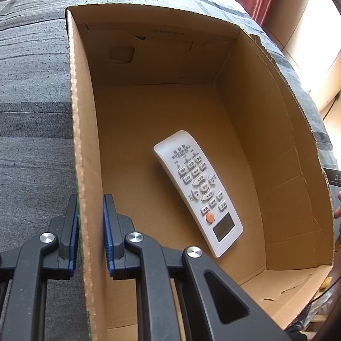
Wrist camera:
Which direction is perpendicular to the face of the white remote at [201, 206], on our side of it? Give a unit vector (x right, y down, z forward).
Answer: (0.42, -0.25, -0.87)
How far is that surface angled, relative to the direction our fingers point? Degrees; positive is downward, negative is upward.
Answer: -36
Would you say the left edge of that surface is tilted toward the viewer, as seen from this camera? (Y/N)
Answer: Y
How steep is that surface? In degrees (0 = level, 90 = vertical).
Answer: 6°
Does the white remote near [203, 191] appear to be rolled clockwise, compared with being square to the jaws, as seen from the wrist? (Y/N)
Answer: N
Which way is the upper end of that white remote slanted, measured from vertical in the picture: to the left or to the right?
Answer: left
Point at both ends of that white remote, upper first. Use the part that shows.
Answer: [169, 135] and [230, 250]
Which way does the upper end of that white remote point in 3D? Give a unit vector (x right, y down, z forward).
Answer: (-0.53, -0.85, -0.01)
